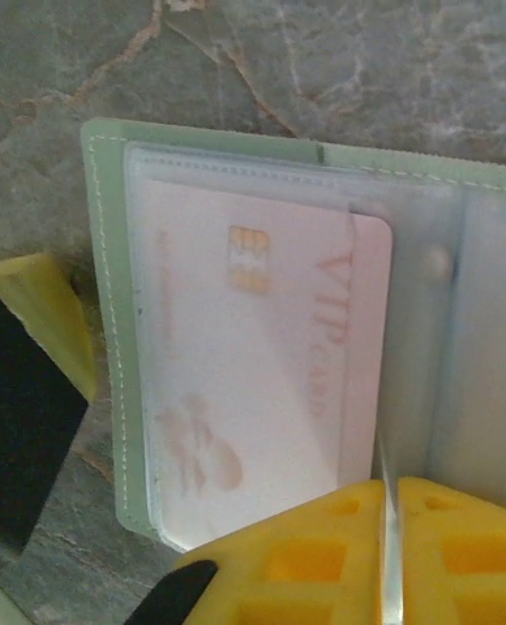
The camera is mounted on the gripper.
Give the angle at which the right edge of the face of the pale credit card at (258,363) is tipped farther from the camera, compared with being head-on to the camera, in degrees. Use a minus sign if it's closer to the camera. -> -44
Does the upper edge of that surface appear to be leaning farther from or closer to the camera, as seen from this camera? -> closer to the camera
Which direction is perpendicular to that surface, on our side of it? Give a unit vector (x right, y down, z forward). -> [-0.68, 0.22, -0.70]
